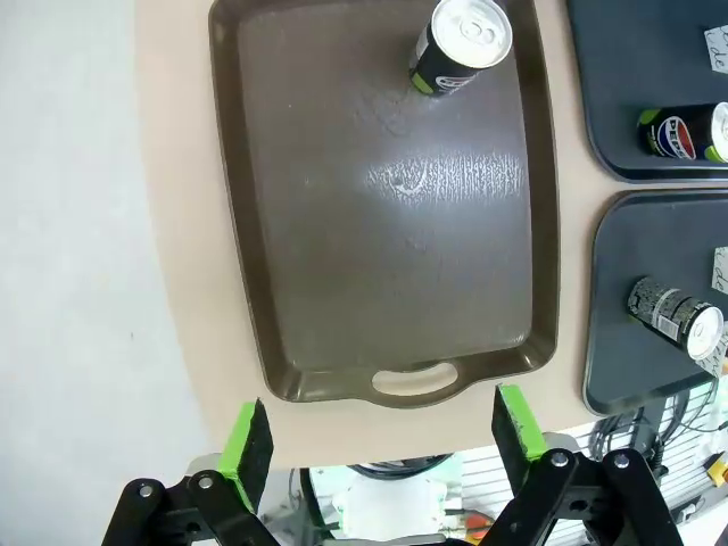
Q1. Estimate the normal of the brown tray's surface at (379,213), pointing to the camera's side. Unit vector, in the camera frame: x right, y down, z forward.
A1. x=0.02, y=0.26, z=-0.96

